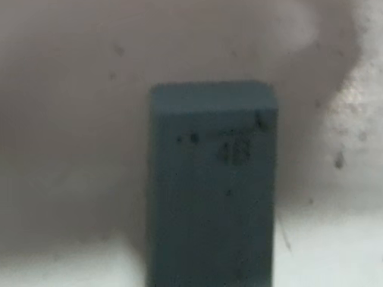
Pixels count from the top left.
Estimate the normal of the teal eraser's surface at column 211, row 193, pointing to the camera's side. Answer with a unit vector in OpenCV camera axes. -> [0.13, 0.51, -0.85]
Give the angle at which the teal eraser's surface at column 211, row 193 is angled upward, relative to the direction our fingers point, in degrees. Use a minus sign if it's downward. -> 27
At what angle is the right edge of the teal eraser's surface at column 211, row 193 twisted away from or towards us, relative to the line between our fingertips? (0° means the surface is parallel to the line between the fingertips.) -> 7° away
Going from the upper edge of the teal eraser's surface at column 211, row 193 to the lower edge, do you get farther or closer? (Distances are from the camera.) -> Farther
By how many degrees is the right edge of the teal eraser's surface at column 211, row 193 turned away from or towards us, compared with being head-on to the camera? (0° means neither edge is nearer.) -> 11° away
